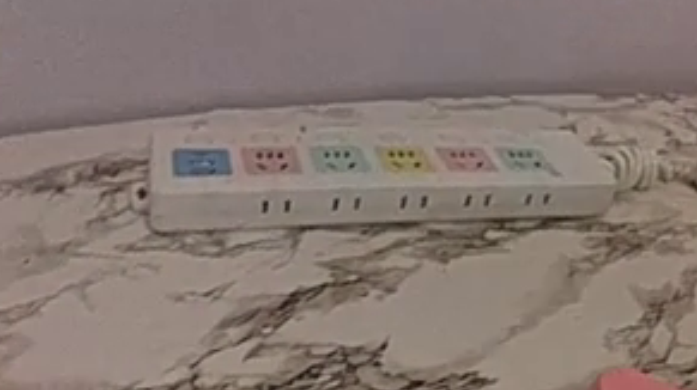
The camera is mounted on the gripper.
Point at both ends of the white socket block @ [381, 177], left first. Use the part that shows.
[148, 186] and [614, 174]

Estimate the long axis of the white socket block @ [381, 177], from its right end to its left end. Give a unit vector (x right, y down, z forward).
(-0.97, 0.03, -0.25)

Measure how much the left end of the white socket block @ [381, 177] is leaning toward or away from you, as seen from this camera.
18° toward me

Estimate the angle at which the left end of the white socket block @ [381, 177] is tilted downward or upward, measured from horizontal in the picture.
1° downward

